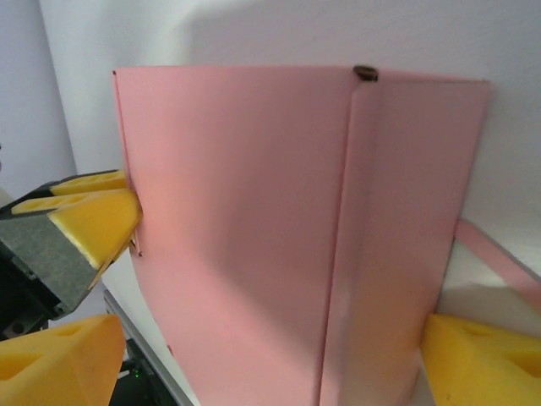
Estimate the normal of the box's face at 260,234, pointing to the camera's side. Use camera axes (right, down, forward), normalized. x=-0.77, y=0.23, z=-0.59
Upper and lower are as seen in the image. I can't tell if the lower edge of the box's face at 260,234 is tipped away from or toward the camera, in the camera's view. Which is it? Away
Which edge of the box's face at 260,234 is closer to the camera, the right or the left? Right
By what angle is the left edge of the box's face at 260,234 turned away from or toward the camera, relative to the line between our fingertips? Away by 50 degrees
